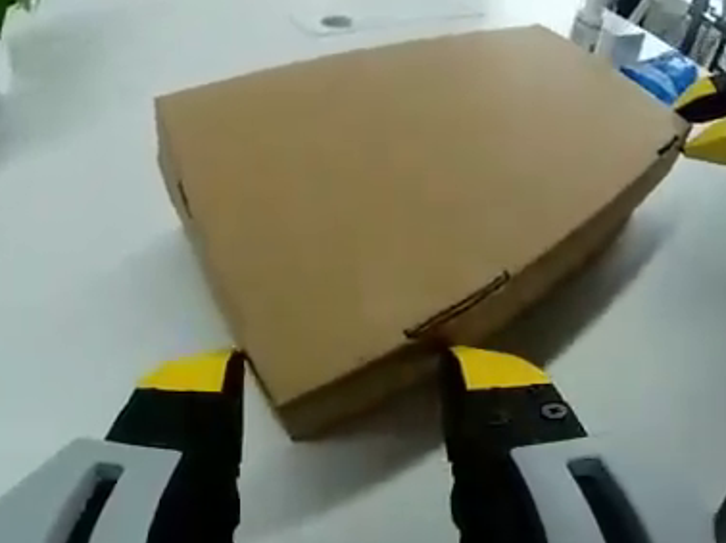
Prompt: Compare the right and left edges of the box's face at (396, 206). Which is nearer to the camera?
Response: The left edge.

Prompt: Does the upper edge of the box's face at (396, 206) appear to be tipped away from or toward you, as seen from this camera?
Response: Away from me.

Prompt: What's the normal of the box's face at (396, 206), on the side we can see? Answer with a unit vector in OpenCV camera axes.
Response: (0.10, -0.53, -0.84)

